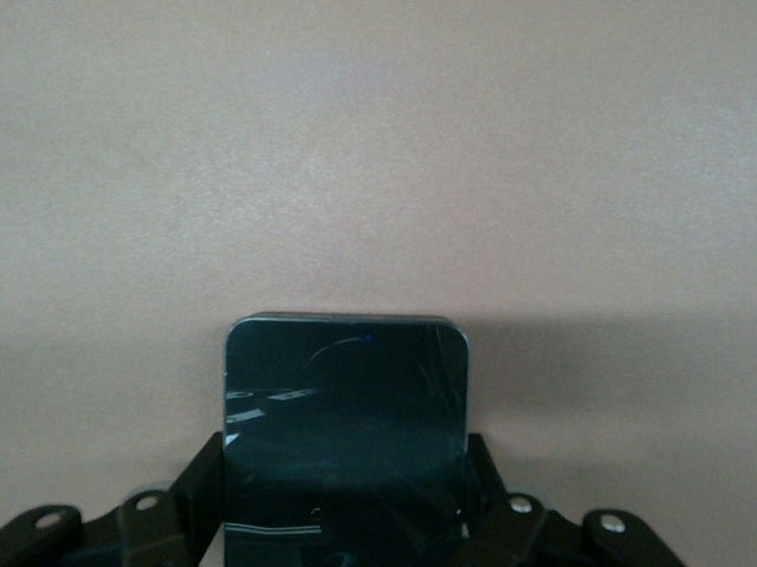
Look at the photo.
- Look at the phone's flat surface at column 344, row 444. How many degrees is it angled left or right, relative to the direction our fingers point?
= 0°
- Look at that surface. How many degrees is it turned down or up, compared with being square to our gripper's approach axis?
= 7° up
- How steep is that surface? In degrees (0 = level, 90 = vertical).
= 2°
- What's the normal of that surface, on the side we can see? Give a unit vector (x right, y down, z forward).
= (0.00, 0.00, -1.00)
